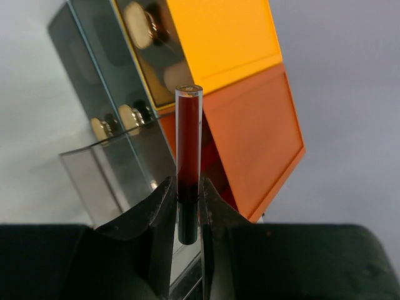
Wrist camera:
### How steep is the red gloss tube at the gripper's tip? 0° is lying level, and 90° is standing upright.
25°

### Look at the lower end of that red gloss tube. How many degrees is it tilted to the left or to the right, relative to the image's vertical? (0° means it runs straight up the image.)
1° left

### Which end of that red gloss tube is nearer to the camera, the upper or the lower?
upper

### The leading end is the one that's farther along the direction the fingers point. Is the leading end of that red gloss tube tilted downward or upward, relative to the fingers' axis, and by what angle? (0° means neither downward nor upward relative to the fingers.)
69° up

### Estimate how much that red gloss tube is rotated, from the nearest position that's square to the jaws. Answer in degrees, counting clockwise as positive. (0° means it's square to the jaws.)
2

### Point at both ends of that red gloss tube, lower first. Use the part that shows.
(187, 244) and (189, 85)

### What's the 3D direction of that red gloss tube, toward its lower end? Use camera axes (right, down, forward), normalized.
(-0.03, 0.88, 0.47)

